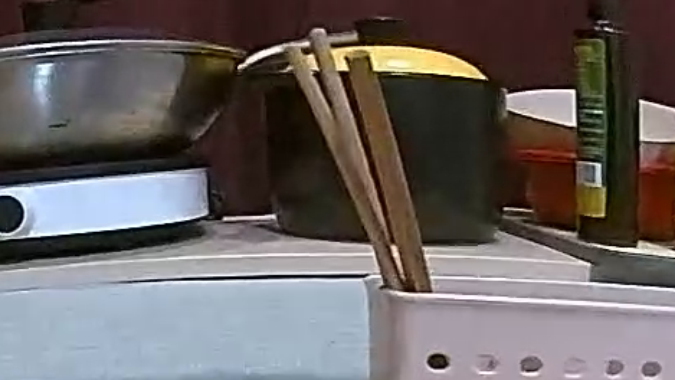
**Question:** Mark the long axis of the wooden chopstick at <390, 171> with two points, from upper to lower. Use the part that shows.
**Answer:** <356, 51> and <419, 293>

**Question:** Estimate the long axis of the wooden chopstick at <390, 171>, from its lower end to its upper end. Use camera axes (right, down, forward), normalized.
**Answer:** x=-0.24, y=-0.91, z=-0.34

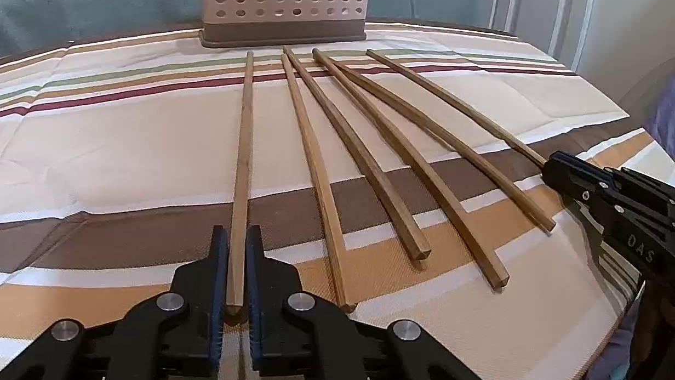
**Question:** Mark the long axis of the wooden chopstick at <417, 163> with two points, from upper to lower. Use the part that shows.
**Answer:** <314, 50> and <503, 287>

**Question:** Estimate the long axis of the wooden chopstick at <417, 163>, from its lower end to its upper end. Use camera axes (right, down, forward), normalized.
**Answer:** x=-0.35, y=-0.66, z=0.66

